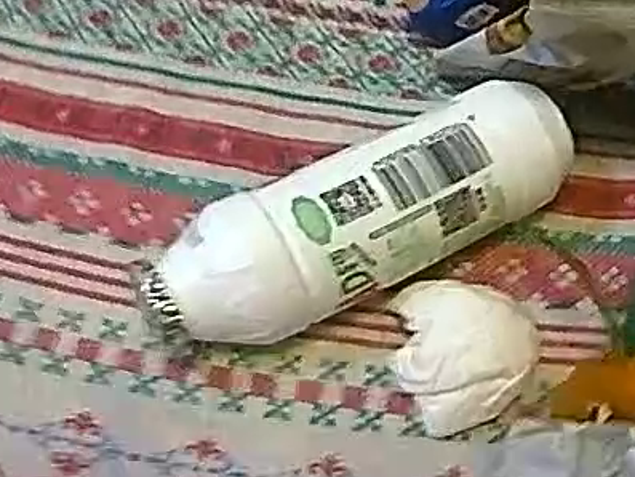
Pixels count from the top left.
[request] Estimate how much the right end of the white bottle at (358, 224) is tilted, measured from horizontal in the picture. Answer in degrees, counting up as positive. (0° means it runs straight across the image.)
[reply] 25
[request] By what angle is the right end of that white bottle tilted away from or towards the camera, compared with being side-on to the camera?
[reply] 16° away
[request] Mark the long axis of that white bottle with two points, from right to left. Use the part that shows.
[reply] (566, 119) and (145, 315)
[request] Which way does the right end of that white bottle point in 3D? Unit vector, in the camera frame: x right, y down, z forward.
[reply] x=0.89, y=-0.41, z=0.21
